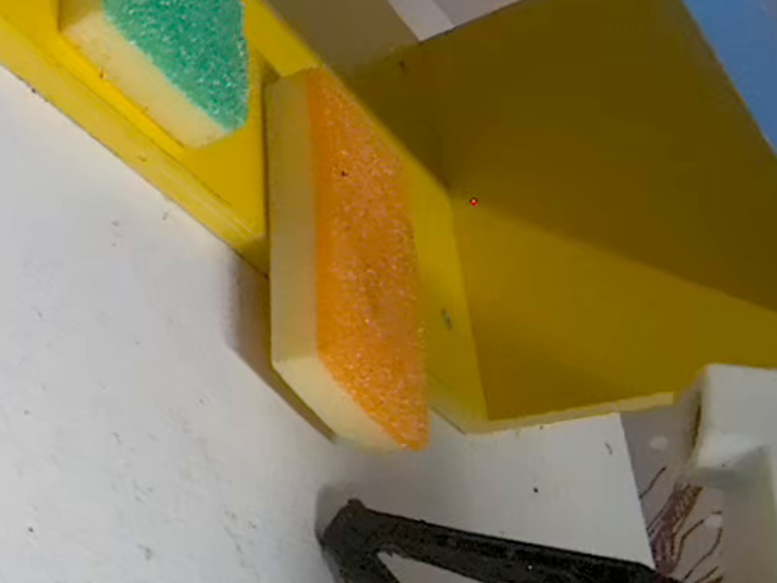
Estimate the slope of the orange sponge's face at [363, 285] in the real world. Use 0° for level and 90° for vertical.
4 deg
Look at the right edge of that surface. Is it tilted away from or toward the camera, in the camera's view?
Away from the camera
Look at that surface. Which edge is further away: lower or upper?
The upper edge
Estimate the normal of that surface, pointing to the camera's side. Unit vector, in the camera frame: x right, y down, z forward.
x=0.91, y=-0.25, z=-0.34
